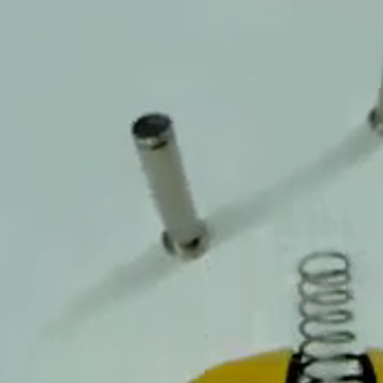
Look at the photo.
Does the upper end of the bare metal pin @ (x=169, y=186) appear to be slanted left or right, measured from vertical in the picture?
Left.
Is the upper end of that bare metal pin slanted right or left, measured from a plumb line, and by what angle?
1 degree left.
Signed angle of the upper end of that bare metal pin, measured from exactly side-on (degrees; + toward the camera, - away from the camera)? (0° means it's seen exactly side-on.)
53
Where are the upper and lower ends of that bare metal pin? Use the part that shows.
(x=148, y=114) and (x=192, y=257)
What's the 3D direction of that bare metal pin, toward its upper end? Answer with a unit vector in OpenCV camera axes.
[-0.15, -0.59, -0.80]
